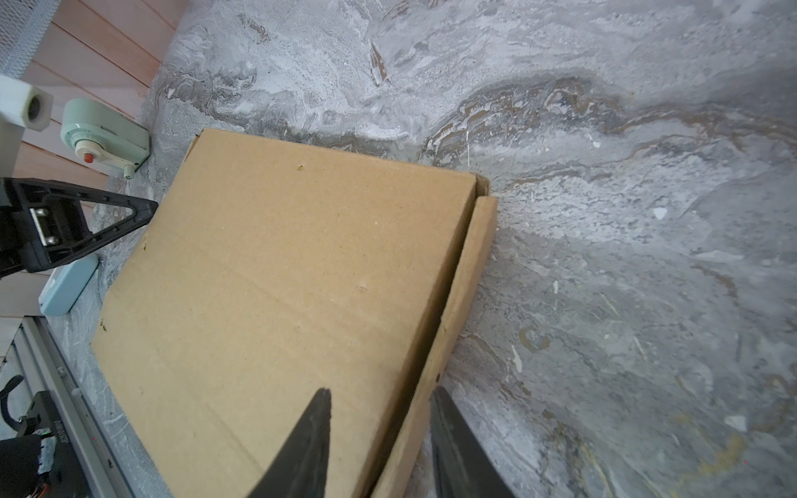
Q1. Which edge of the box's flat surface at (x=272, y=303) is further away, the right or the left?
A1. The left edge

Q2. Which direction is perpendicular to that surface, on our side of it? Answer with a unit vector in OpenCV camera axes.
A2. (-0.35, -0.32, -0.88)

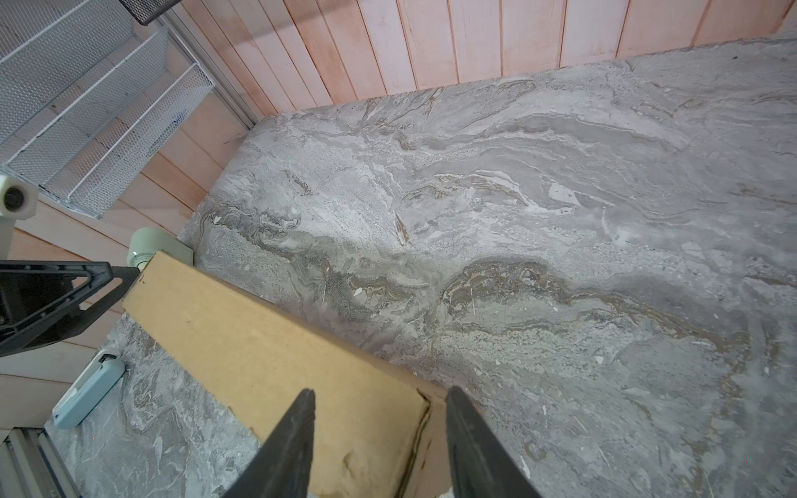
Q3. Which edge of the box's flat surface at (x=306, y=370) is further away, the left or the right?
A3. The left edge

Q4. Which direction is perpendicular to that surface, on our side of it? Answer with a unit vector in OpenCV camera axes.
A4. (-0.33, -0.50, -0.80)

